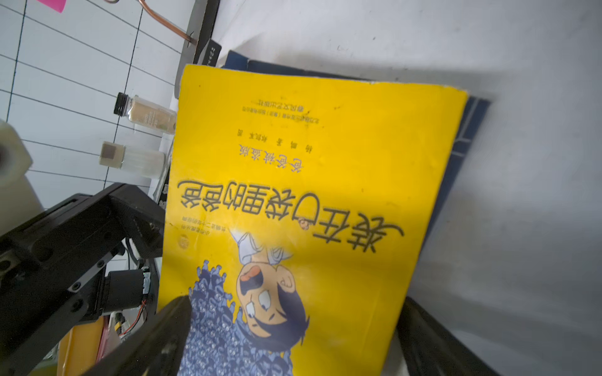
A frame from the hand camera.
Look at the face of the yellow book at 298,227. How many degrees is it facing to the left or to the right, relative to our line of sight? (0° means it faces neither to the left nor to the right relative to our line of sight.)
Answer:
left by 21 degrees
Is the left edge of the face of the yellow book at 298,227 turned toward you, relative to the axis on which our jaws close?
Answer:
no
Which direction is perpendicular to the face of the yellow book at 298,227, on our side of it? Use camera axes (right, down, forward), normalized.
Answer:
x=-0.35, y=-0.02, z=-0.94
